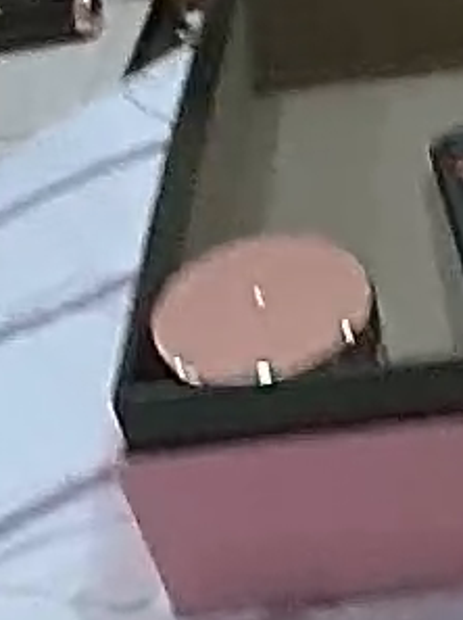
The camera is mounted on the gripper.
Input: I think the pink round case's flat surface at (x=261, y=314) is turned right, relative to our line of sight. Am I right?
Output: No
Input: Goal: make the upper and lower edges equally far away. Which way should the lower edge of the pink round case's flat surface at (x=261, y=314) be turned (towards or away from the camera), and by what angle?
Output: Turn it away from the camera by 50°
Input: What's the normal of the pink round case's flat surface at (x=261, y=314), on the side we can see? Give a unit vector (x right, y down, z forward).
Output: [-0.21, -0.75, -0.62]
